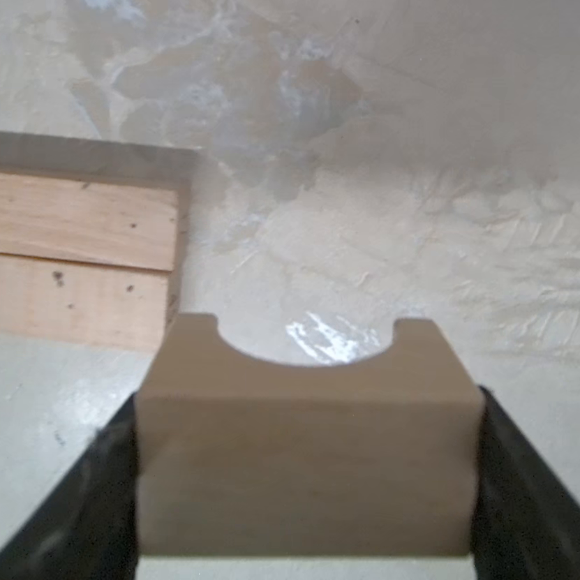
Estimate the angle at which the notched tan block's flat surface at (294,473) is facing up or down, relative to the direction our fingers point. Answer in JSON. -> {"direction": "up", "degrees": 22}
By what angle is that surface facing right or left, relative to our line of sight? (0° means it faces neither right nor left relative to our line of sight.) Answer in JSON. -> {"direction": "left", "degrees": 1}
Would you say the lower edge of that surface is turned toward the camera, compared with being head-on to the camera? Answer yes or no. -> no
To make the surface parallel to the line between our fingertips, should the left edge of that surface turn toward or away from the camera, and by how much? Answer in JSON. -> {"turn": "none", "degrees": 0}
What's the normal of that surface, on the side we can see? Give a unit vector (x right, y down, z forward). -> x=-0.02, y=0.34, z=-0.94
